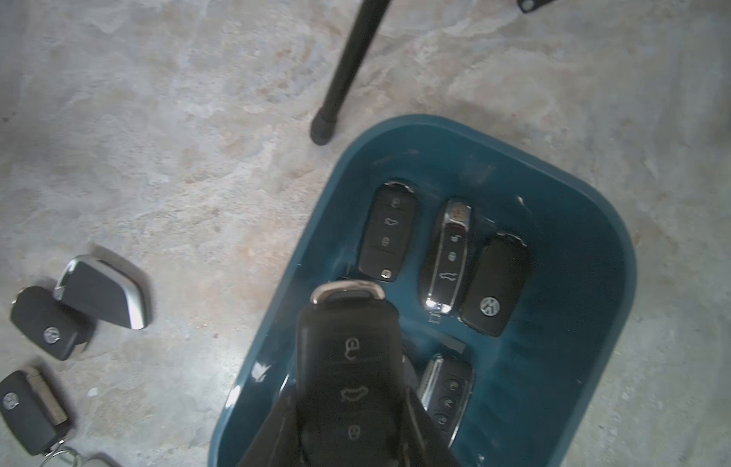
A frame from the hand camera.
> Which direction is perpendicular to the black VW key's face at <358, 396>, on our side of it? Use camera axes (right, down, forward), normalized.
[0.10, -0.04, -0.99]
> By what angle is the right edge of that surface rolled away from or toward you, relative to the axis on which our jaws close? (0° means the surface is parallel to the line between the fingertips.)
Away by 2°.
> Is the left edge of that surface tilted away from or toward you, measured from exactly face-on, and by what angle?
Toward by 5°.
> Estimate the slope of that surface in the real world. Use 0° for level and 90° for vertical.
8°.
